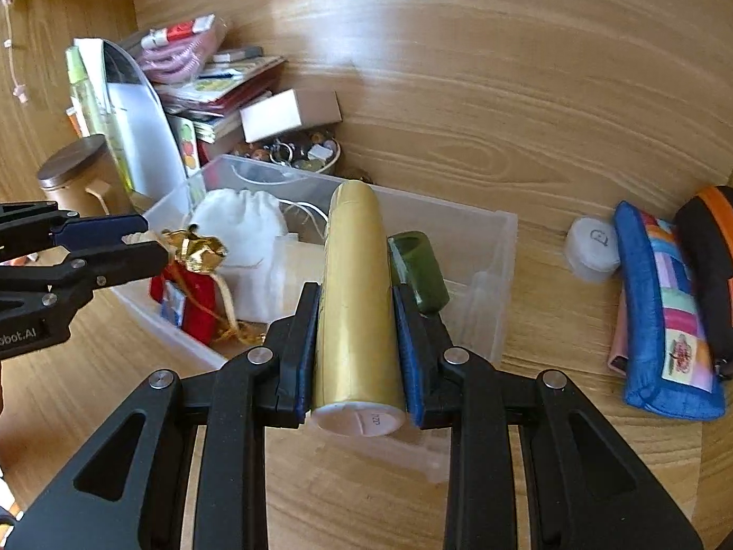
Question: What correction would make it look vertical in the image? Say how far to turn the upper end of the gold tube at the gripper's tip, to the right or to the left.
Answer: Turn it to the right by 2°.

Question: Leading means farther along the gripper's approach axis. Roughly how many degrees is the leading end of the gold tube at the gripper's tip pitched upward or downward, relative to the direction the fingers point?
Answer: Upward by 24°.

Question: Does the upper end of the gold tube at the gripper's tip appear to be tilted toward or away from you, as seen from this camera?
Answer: Away from me.

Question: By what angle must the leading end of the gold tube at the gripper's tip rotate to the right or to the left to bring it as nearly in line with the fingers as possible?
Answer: Turn it to the right by 1°.

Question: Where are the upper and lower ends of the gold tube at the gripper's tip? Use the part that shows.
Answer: (352,180) and (360,437)

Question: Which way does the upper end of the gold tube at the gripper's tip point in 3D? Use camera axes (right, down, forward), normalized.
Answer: (-0.05, -0.76, 0.65)

